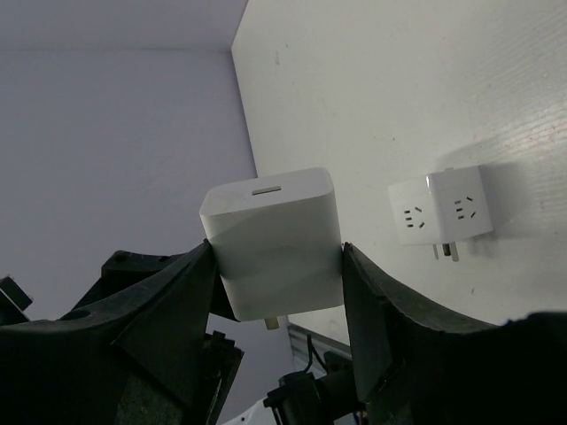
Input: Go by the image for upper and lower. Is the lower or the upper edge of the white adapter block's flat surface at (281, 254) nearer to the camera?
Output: The upper edge
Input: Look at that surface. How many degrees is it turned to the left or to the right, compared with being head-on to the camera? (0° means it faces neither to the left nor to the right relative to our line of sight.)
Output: 0°
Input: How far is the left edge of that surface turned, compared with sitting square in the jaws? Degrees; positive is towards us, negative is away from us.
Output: 2
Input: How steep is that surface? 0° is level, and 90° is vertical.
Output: 66°
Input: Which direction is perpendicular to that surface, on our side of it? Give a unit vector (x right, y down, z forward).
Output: x=0.00, y=0.43, z=-0.90
